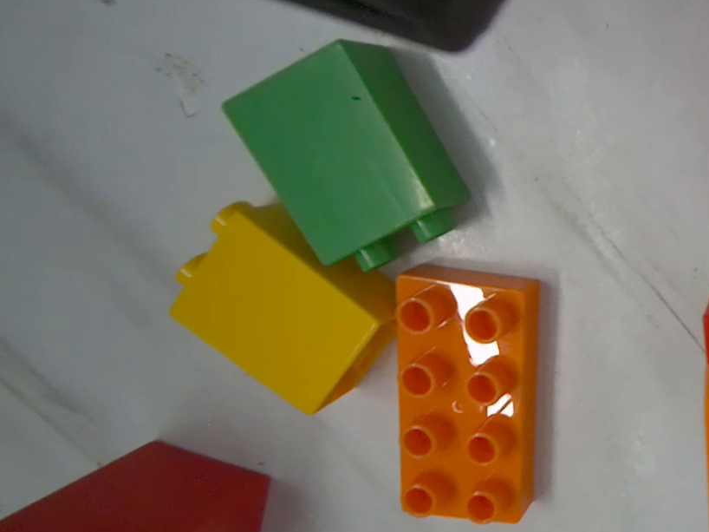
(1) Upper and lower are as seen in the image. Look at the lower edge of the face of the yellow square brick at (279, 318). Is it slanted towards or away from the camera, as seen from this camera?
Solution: Away.
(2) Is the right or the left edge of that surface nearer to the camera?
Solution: Right.
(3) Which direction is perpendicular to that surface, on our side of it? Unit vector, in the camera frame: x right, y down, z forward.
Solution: (-0.58, 0.24, -0.78)
